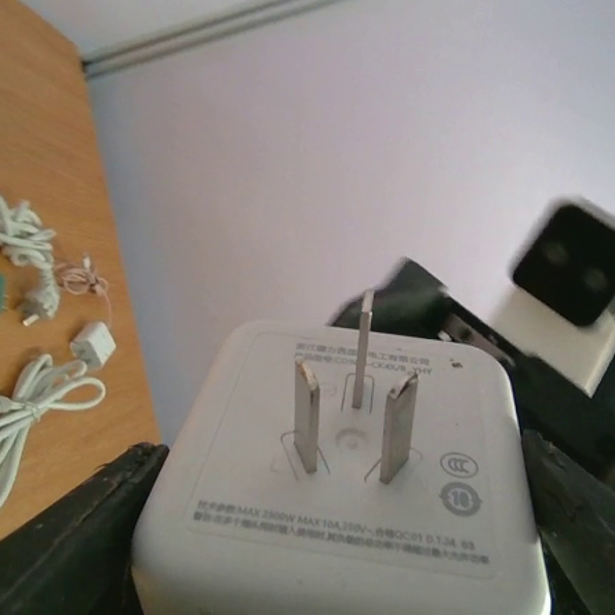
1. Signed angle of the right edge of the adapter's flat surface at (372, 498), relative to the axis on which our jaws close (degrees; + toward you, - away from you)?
-3
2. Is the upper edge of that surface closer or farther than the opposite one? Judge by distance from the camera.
Farther.
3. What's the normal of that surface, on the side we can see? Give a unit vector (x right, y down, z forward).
(0.03, -0.79, -0.61)
